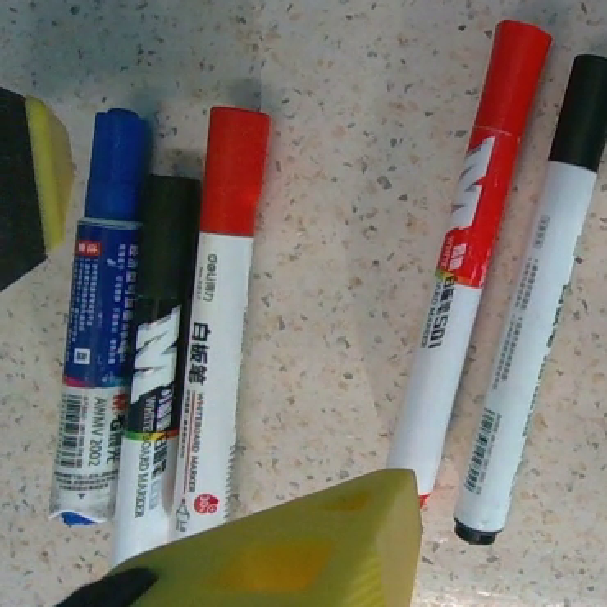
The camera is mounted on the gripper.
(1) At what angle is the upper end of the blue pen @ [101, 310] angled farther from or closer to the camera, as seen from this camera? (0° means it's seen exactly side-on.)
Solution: 8 degrees closer to the camera
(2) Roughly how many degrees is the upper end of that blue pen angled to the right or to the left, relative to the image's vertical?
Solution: 5 degrees to the right
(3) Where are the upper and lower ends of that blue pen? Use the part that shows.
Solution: [120, 109] and [82, 524]
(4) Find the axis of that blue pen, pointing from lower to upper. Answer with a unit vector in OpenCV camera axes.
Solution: [0.08, -0.99, -0.10]
